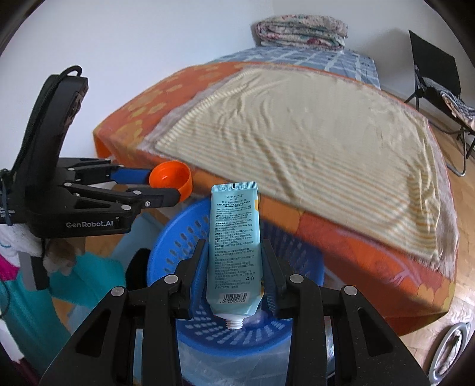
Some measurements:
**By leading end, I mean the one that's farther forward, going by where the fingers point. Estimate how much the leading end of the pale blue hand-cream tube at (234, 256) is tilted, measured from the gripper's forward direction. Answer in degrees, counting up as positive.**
38

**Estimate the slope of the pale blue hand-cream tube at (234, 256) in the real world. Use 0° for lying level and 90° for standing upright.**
4 degrees

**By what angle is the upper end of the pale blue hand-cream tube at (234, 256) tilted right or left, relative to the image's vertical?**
0 degrees

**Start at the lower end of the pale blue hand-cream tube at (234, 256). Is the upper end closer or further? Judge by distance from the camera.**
further

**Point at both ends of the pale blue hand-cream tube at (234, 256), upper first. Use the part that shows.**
(234, 181) and (234, 329)

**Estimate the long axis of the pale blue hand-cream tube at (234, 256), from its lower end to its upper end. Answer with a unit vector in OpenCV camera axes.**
[-0.01, -0.78, 0.63]

